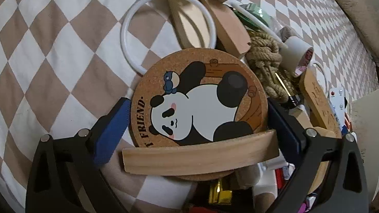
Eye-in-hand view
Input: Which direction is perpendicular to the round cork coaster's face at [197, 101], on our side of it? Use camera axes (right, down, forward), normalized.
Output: [-0.11, -0.06, -0.99]
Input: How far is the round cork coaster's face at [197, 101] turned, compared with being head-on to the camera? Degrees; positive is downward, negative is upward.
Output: -5
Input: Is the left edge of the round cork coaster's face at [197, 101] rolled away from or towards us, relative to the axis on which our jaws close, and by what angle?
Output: away from us by 5 degrees
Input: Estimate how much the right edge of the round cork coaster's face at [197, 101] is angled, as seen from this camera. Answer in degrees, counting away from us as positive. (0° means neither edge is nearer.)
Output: -3
